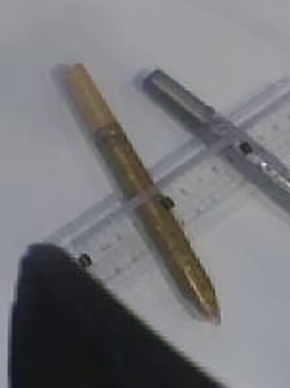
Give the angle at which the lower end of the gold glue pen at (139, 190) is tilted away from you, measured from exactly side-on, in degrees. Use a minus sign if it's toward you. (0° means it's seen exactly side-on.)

0

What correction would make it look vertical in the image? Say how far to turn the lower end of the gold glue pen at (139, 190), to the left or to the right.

Turn it 30 degrees left.

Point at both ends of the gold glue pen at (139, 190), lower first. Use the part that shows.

(215, 323) and (70, 68)

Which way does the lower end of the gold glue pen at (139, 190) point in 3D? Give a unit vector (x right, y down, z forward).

[0.46, 0.89, 0.00]

